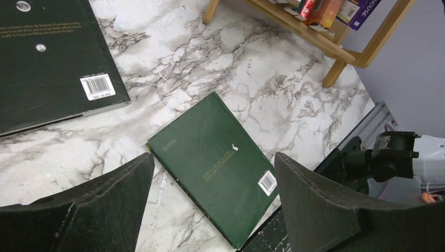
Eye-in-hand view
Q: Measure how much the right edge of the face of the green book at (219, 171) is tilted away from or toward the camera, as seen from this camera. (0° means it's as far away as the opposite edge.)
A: 28° away
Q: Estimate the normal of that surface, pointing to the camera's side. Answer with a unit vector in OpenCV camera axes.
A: x=0.48, y=-0.27, z=-0.84
